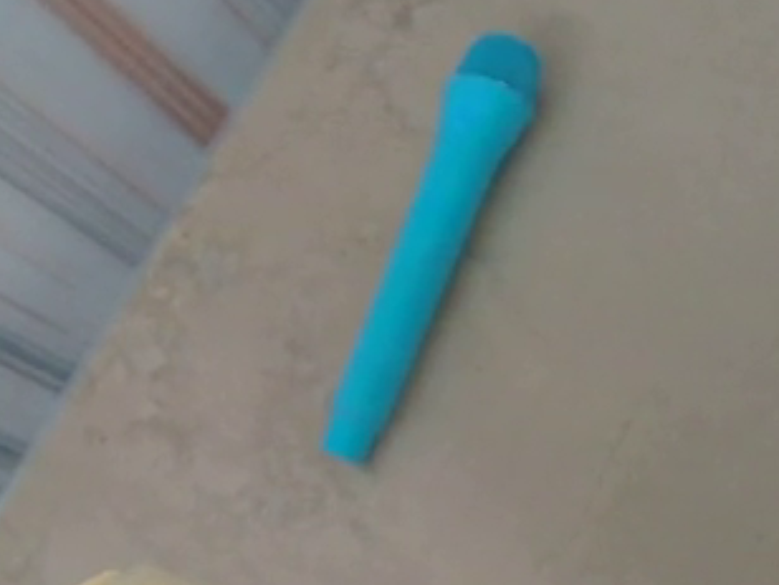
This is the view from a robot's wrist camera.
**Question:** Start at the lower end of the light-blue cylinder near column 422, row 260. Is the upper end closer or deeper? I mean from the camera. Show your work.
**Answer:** Ends: upper column 515, row 38; lower column 340, row 457
Axis, lower to upper (right, down, forward): [0.37, -0.91, 0.19]
Result: deeper

